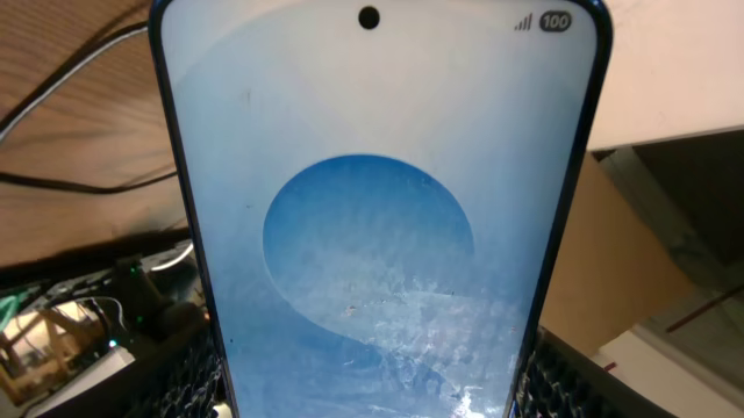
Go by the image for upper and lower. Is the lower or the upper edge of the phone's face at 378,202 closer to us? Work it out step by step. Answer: Normal (right, down, forward): (-0.05, 0.40, -0.92)
Result: the upper edge
